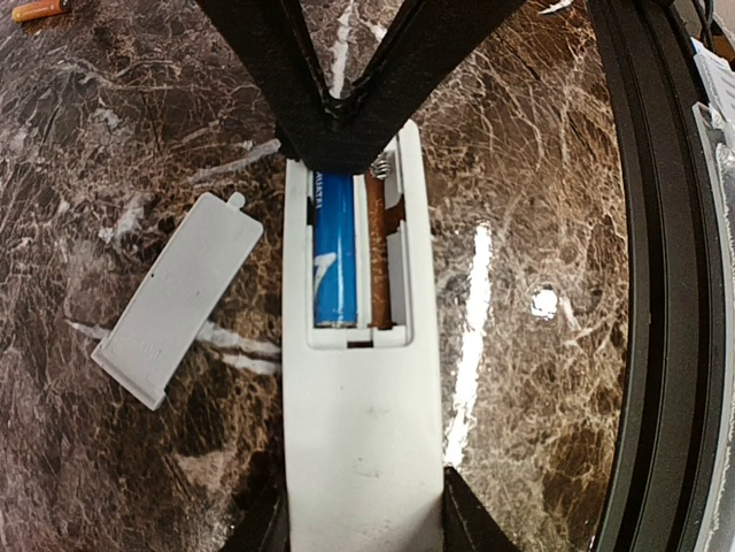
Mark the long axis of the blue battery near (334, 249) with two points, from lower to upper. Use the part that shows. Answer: (336, 327) and (333, 172)
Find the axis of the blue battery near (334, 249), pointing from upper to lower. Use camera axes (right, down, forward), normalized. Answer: [0.04, 0.98, -0.20]
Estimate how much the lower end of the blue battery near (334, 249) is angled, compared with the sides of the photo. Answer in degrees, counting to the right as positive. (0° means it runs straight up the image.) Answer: 1
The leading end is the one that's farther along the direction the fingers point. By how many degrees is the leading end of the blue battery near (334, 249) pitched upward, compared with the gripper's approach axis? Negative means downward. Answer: 55
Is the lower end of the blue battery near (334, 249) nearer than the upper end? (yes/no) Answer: Yes.
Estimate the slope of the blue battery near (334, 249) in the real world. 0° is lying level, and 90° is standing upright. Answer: 2 degrees.
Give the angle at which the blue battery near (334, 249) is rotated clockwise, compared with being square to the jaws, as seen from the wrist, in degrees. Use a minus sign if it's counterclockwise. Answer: -1
